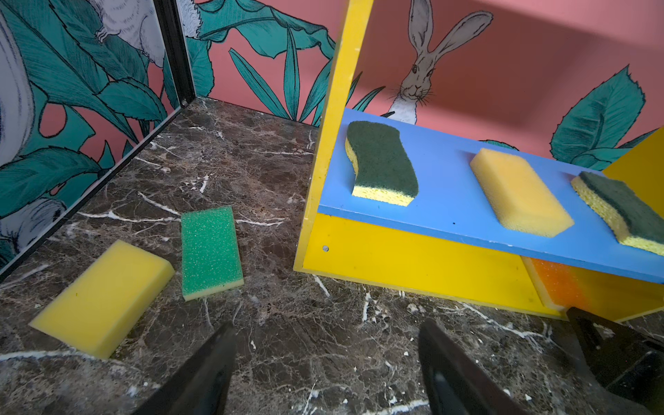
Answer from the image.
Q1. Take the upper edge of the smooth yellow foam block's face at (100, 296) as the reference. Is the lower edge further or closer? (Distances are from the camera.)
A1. Closer

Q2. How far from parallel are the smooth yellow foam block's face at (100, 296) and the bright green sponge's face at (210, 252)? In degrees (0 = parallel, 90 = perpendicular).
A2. 1 degree

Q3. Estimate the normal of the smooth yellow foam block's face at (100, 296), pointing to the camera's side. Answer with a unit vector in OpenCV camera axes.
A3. x=0.23, y=-0.63, z=-0.74

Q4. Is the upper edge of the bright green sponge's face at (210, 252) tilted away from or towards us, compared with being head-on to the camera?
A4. Away from us

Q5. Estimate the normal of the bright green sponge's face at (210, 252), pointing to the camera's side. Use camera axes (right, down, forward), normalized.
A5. x=0.24, y=-0.62, z=-0.75

